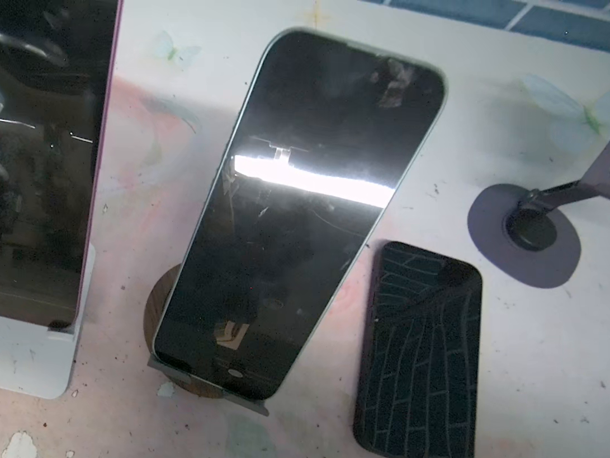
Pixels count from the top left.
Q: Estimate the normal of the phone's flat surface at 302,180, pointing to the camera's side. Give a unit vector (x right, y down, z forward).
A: (0.23, 0.17, -0.96)
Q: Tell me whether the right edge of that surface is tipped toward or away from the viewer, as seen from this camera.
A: Away from the viewer
